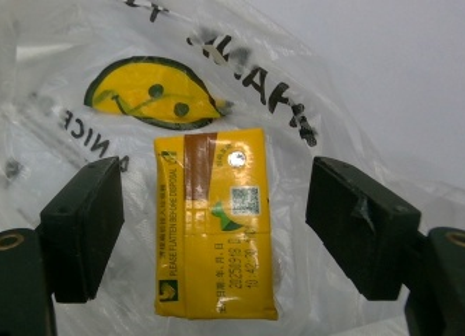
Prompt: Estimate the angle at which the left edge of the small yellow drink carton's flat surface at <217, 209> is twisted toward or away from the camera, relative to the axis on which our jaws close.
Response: away by 6°

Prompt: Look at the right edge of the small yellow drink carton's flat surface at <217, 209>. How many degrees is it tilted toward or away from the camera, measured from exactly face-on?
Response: toward by 2°

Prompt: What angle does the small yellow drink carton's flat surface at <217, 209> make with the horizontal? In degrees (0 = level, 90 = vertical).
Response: 3°

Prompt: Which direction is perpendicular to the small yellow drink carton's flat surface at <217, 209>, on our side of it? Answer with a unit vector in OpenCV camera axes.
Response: (0.01, -0.17, -0.98)

